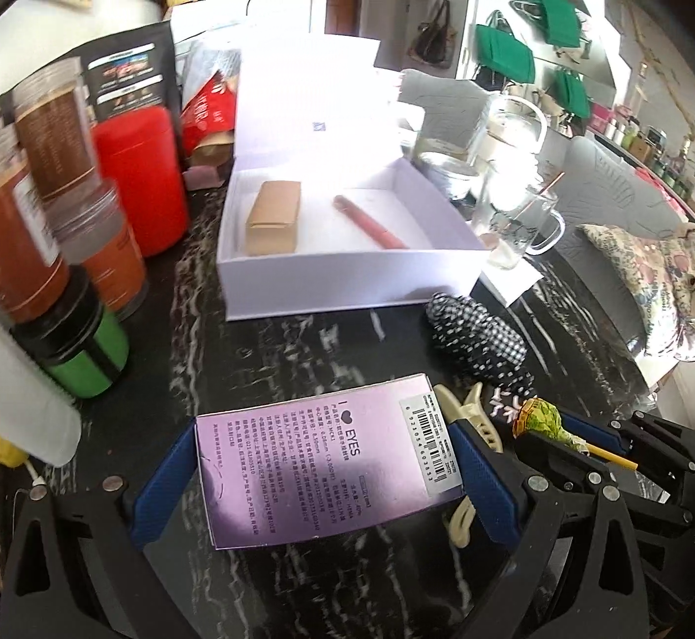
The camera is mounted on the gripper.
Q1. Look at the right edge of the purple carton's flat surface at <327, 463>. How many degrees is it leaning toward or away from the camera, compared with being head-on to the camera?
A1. 3° away.

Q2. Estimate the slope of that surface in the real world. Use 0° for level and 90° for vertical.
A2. 7°.

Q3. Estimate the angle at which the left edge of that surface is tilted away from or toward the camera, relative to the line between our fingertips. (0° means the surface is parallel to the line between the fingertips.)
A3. 1° toward.

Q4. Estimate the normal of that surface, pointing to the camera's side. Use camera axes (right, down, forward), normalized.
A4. (0.11, -0.54, -0.83)

